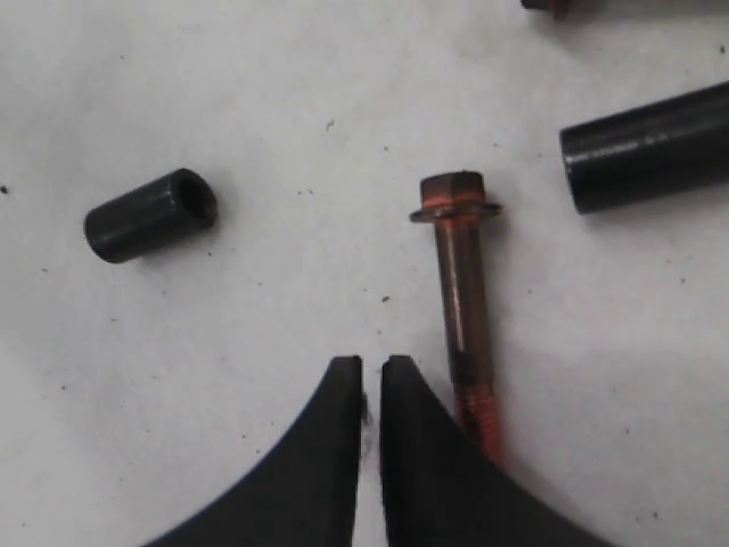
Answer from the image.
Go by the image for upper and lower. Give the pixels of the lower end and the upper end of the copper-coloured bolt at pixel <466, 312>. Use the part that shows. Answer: <482, 464> and <452, 172>
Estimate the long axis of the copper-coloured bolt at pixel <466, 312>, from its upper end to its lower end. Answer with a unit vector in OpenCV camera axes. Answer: [0.10, 0.99, 0.06]
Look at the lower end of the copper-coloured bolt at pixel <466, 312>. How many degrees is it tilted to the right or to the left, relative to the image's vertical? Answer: 6 deg to the right
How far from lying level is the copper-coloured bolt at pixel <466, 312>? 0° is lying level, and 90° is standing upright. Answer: 5 deg
